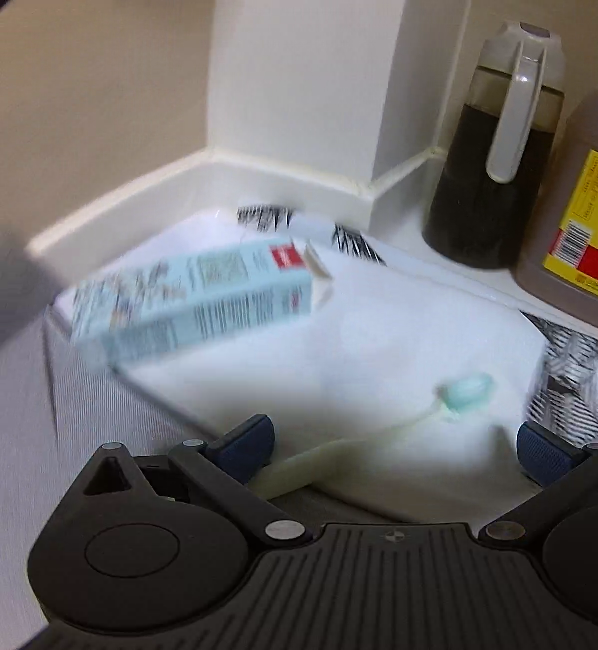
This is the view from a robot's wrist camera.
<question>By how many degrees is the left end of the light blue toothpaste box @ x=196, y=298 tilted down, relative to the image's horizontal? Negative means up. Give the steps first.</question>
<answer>Ends: left x=71, y=335; right x=327, y=269
Result: 14</answer>
